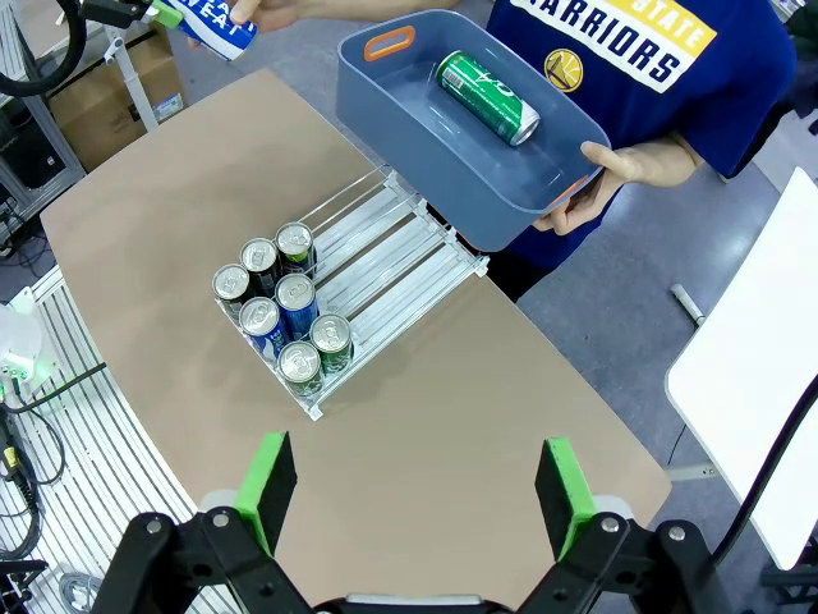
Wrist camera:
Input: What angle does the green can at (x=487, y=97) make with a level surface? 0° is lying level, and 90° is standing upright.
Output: 4°
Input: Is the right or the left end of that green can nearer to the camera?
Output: the right end
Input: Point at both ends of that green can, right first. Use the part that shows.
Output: (x=530, y=135) and (x=442, y=60)
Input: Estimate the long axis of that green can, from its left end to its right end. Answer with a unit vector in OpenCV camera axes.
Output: [0.67, 0.73, -0.13]
